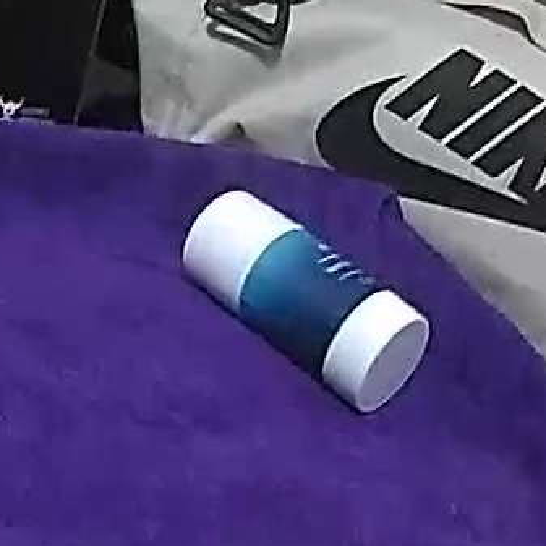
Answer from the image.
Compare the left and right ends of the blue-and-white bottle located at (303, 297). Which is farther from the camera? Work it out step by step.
Ends: left (193, 220); right (409, 380)
Axis, right to left (right, down, forward): (-0.74, -0.51, 0.44)
Result: left
